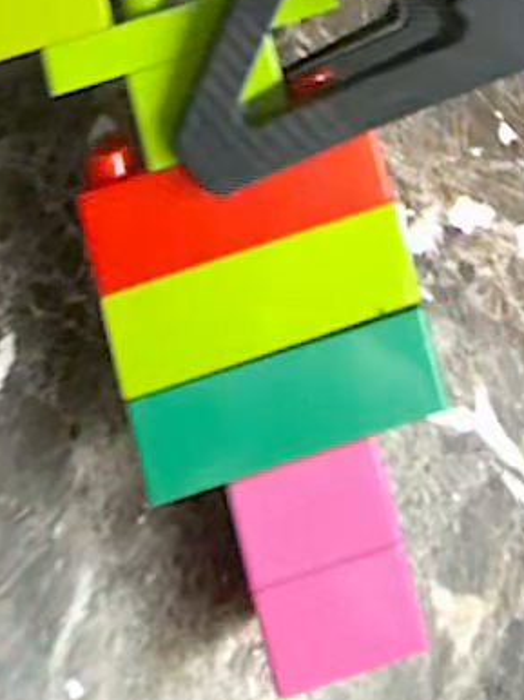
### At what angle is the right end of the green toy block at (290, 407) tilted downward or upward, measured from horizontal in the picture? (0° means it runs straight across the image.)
19° upward.

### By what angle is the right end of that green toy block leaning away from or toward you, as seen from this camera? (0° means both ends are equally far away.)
2° away from me.

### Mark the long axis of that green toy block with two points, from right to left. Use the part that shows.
(438, 355) and (139, 459)

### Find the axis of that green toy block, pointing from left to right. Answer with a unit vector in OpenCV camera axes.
[0.96, -0.29, 0.03]

